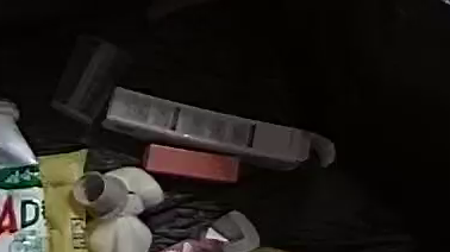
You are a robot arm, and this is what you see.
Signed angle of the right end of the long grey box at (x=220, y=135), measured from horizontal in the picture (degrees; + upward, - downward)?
-13
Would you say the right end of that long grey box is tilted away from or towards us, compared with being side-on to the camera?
Away from us.
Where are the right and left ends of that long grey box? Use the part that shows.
(x=334, y=157) and (x=106, y=106)
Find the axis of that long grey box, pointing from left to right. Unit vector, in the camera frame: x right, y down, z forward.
(0.92, 0.24, 0.32)
